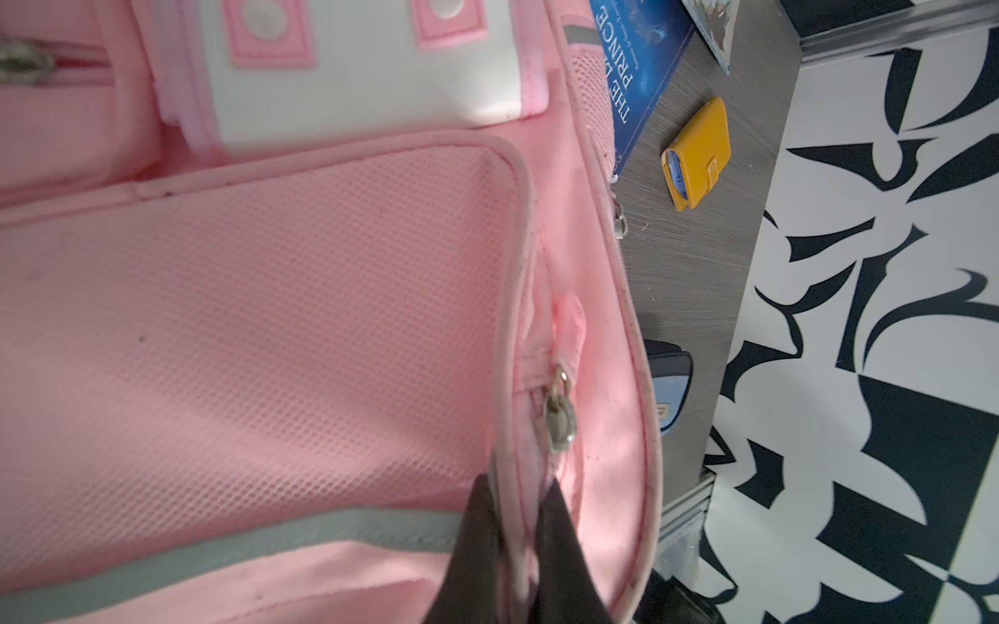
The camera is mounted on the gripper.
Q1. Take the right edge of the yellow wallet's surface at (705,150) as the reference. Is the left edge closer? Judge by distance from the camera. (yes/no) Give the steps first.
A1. Normal (right, down, forward): (0.54, 0.18, -0.82)
Result: yes

